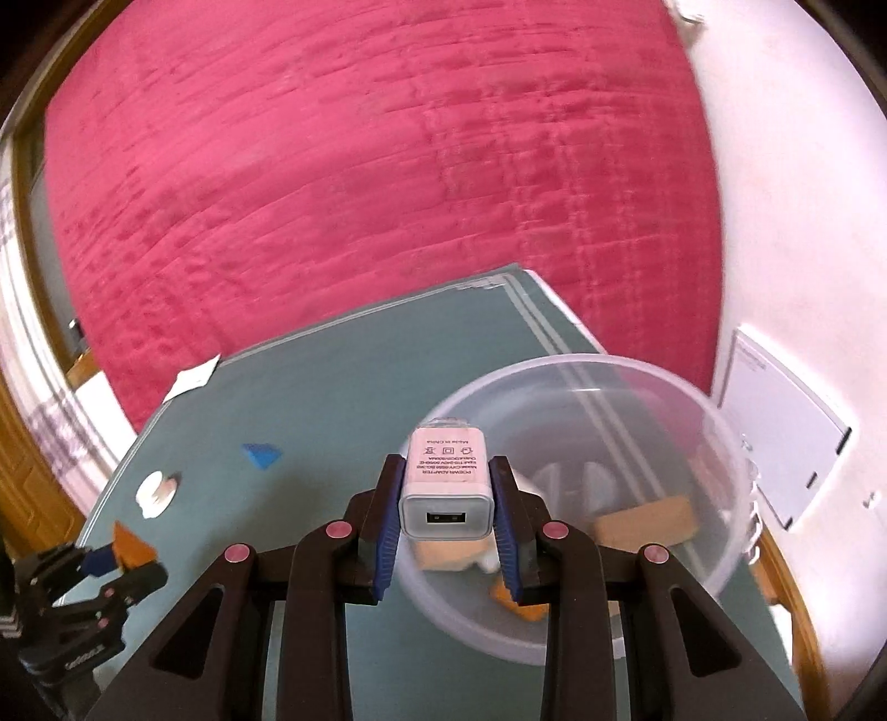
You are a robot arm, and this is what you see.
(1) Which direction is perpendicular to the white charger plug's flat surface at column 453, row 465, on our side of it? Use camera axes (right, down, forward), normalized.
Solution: (-0.04, -0.92, -0.39)
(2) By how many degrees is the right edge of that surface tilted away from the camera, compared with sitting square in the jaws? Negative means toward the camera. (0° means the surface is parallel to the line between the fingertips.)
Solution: -2
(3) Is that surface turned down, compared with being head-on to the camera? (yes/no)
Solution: no
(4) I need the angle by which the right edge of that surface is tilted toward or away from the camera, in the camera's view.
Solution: toward by 2°
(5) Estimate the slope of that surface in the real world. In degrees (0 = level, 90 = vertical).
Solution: 16°
